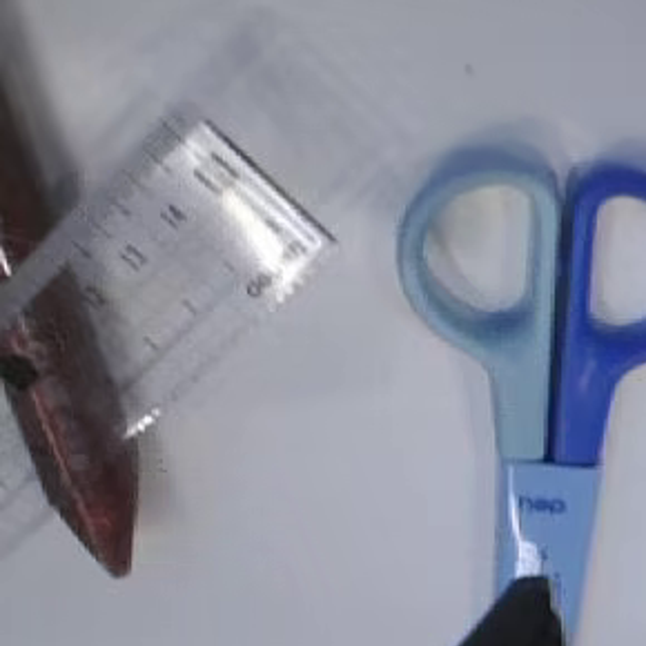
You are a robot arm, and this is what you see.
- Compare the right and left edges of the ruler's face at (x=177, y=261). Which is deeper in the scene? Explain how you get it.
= Normal (right, down, forward): [-0.30, 0.40, -0.87]
Result: Left
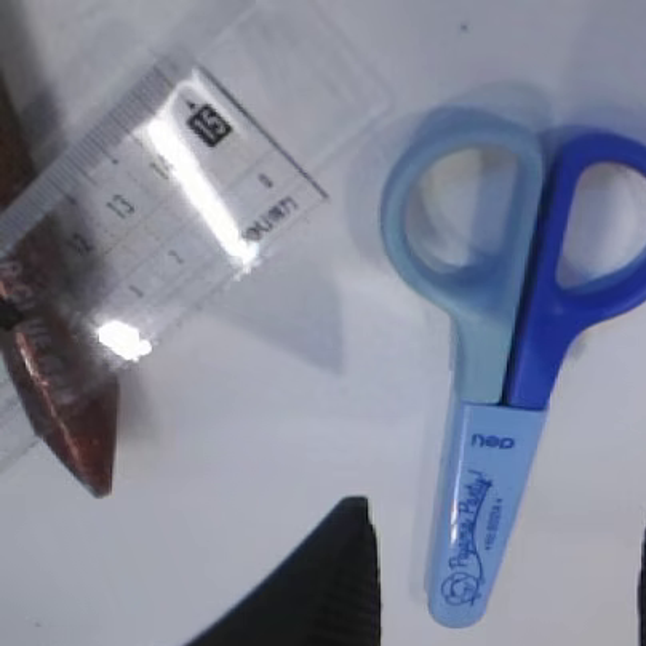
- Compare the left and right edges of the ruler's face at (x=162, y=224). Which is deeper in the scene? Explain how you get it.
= Normal (right, down, forward): [-0.21, 0.51, -0.83]
Result: Left
